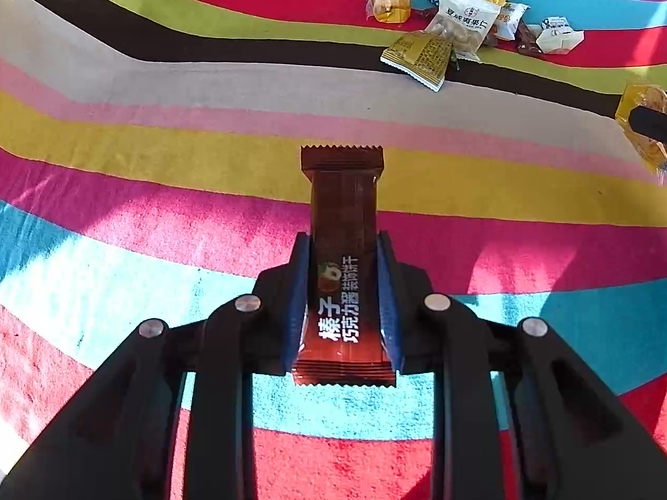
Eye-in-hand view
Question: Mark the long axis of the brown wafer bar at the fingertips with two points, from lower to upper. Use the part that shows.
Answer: <340, 387> and <345, 145>

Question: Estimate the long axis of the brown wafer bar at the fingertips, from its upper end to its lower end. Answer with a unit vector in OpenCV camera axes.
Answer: x=-0.03, y=0.94, z=-0.34

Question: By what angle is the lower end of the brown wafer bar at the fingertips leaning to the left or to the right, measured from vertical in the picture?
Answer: 1° left

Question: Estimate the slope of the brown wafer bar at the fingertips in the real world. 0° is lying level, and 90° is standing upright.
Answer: 7°

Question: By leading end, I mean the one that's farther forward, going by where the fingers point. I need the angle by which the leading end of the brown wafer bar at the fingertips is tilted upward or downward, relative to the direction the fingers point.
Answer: 40° up

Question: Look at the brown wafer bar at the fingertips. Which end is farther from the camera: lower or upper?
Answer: upper

